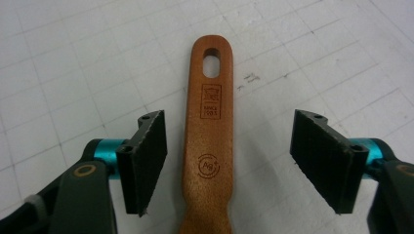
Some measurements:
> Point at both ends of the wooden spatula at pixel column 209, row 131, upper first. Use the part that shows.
column 211, row 35 and column 207, row 233
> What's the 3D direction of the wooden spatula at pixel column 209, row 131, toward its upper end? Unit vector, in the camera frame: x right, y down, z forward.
[0.03, -0.93, 0.36]
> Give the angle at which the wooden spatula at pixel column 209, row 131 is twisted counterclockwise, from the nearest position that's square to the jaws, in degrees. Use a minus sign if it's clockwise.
-2
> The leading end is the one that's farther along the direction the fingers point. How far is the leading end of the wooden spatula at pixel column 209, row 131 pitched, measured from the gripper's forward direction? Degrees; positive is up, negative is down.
51
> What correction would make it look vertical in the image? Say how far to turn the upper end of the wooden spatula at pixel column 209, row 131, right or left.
Turn it left by 1 deg
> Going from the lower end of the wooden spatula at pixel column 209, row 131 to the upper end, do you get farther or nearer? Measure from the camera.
Farther
